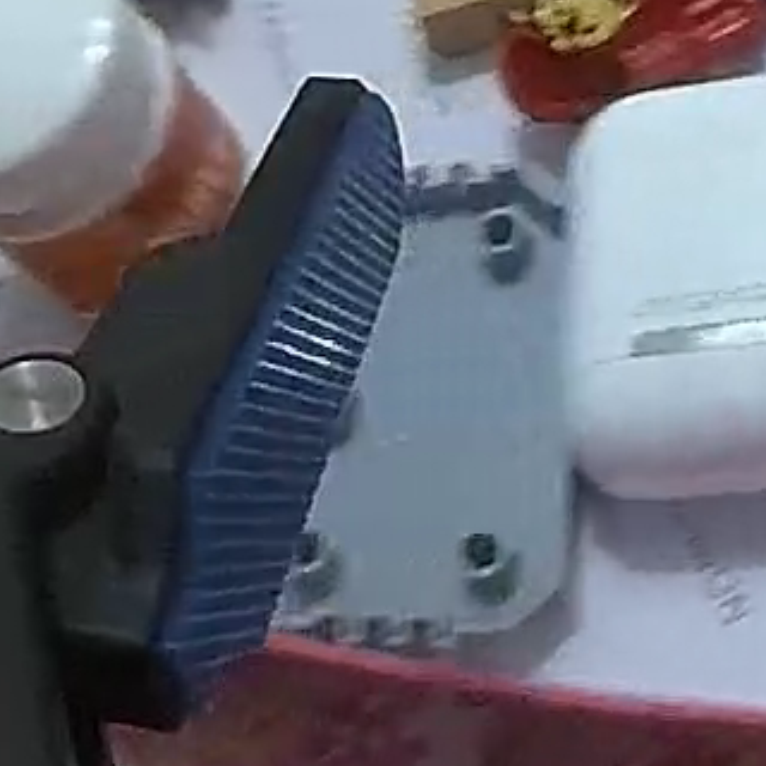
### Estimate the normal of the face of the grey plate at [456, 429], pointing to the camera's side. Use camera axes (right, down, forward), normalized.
x=-0.39, y=-0.38, z=-0.84

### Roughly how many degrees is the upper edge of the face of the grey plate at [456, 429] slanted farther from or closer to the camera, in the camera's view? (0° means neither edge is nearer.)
22° farther

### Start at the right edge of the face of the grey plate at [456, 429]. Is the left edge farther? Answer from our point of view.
yes

